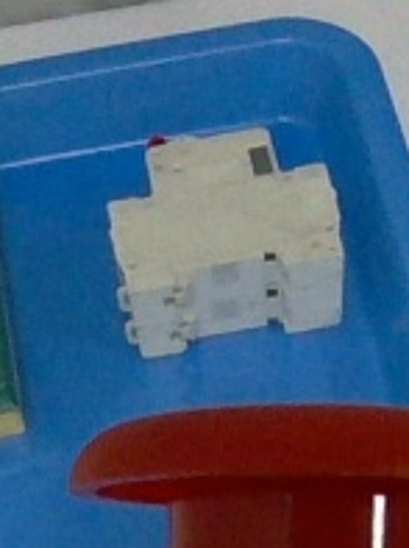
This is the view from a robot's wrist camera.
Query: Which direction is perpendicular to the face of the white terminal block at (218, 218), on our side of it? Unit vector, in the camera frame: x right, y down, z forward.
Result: [-0.06, -0.66, -0.75]
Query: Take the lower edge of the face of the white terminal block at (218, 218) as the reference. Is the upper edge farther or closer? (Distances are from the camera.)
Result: farther
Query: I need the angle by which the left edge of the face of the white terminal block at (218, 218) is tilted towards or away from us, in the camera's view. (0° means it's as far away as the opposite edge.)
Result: away from us by 4°
